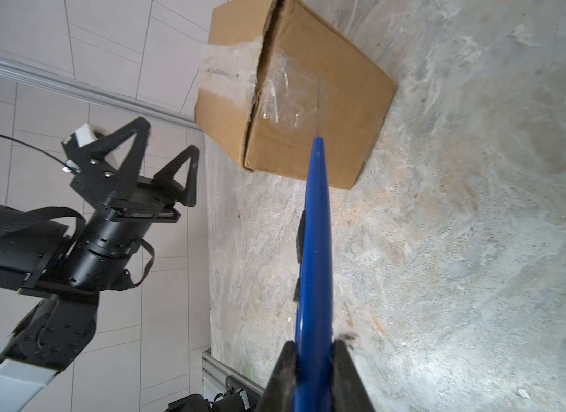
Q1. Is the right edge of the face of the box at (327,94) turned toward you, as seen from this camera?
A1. no

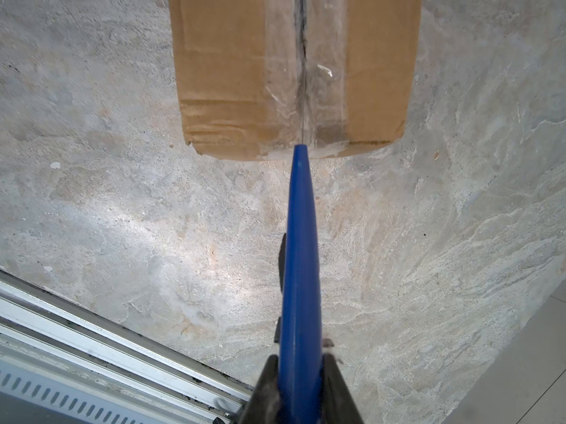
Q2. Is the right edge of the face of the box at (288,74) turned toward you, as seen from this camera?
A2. no

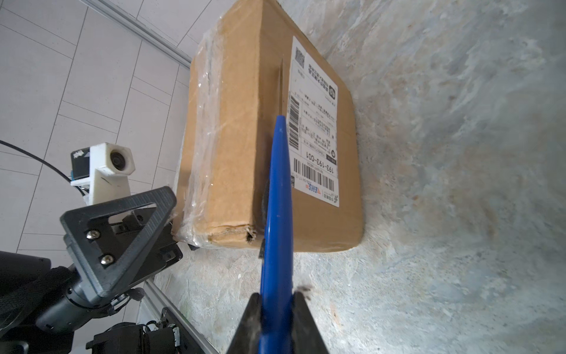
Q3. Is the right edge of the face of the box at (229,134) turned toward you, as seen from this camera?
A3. yes

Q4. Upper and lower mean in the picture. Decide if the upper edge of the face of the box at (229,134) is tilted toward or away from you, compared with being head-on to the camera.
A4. away

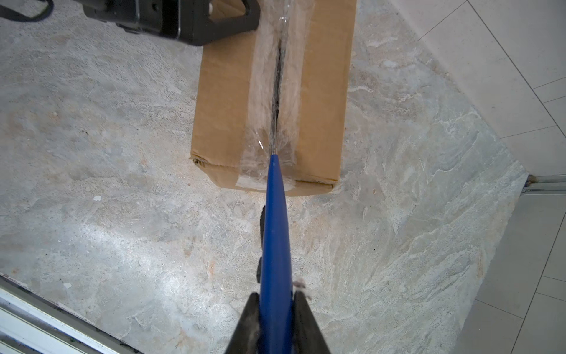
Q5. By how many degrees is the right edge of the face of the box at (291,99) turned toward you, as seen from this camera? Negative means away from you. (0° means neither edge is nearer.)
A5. -19

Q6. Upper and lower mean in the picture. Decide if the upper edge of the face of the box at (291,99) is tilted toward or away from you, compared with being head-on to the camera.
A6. away

